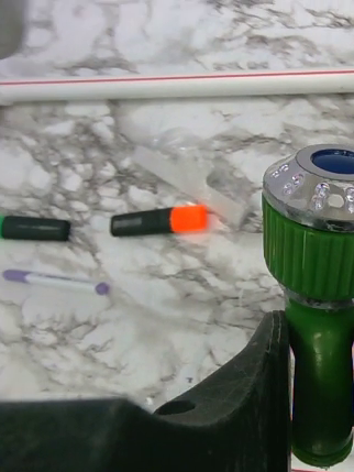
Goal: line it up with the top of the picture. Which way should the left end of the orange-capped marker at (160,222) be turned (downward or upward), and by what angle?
Turn it 6° upward.
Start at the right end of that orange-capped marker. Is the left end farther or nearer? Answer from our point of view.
Farther.
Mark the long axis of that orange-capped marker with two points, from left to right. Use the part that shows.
(109,227) and (207,217)
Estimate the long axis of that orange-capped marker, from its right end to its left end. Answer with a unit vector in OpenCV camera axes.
[-0.87, 0.10, 0.49]
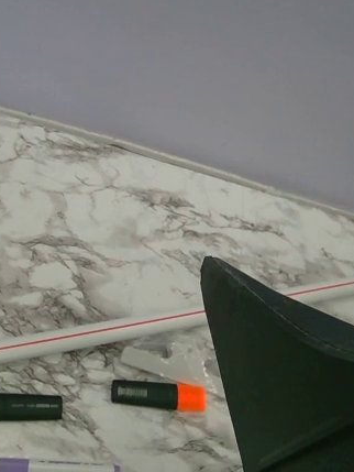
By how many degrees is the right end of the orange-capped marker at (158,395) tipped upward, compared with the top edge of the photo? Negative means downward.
-6
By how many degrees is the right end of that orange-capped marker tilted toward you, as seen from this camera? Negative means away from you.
-16
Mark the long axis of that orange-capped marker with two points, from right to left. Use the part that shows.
(206,400) and (111,390)
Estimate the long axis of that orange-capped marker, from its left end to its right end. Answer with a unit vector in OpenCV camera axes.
[0.95, 0.13, 0.28]
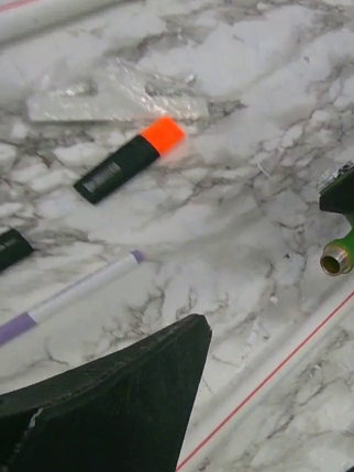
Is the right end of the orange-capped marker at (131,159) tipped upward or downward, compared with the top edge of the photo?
Upward.
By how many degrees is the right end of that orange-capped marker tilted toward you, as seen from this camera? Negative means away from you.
-15
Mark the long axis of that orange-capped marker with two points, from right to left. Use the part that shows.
(178,124) and (81,195)
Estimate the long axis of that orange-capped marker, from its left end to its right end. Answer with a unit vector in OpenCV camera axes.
[0.71, -0.67, 0.22]
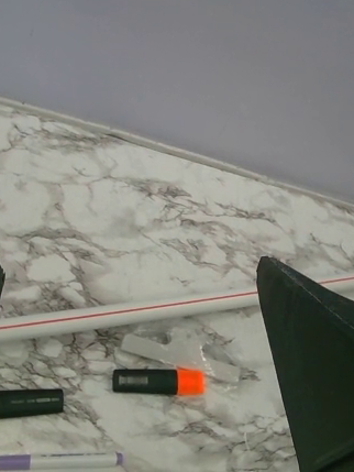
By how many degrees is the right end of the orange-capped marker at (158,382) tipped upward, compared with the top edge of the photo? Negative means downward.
-1
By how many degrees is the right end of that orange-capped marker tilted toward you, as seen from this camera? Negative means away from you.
-15
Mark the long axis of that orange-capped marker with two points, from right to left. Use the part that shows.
(205,382) and (112,381)
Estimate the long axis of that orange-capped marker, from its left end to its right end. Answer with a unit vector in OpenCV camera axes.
[0.96, 0.08, 0.28]
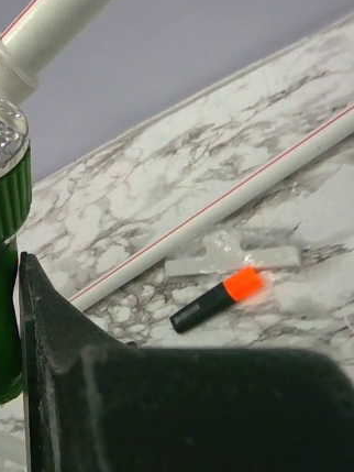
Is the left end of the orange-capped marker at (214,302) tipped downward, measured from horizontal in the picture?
Yep.
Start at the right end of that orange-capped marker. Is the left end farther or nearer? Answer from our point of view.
Farther.
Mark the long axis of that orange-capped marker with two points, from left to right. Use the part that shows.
(173,327) and (258,275)
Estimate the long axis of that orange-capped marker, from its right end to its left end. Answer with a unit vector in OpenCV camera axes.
[-0.78, 0.59, 0.20]
